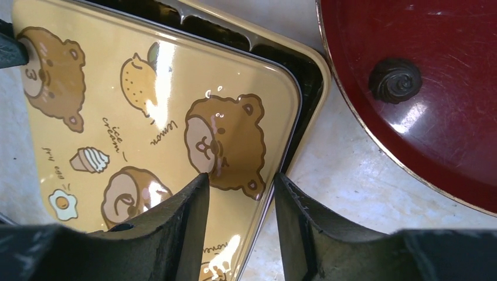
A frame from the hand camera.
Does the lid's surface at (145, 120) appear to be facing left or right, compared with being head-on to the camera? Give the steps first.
Normal (right, down, forward): x=-0.26, y=0.34, z=-0.91
Result: left
